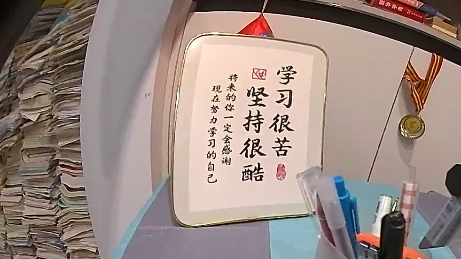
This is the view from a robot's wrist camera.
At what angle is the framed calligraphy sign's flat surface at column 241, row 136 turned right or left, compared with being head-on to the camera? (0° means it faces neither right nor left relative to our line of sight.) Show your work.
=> Normal (right, down, forward): x=0.15, y=-0.20, z=-0.97
Result: 11 degrees right.
